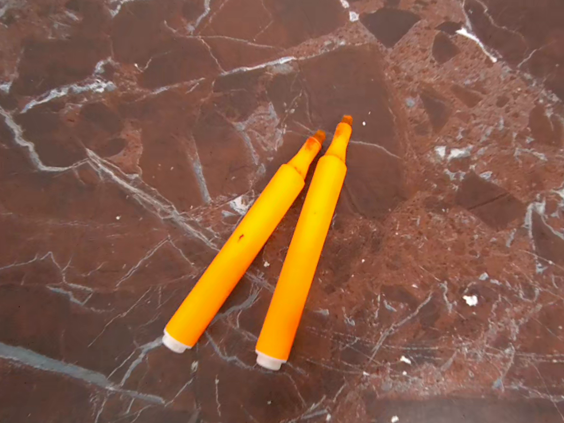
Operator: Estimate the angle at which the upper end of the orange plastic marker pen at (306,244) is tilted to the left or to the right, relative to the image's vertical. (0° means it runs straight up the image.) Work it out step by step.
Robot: Ends: upper (348,115); lower (265,367)
Result: To the right by 18 deg
